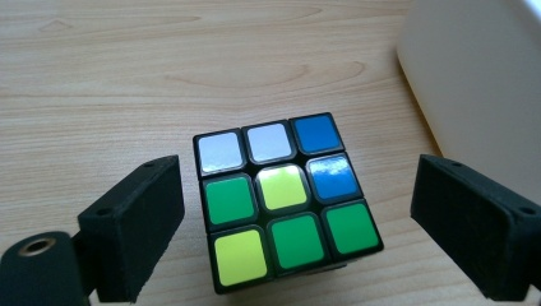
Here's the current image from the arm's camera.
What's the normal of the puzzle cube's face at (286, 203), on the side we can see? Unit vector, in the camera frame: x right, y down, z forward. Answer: [0.06, -0.44, -0.89]
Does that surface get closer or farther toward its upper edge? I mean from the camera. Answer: farther
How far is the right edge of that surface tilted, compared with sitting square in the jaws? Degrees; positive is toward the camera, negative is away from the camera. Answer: -3
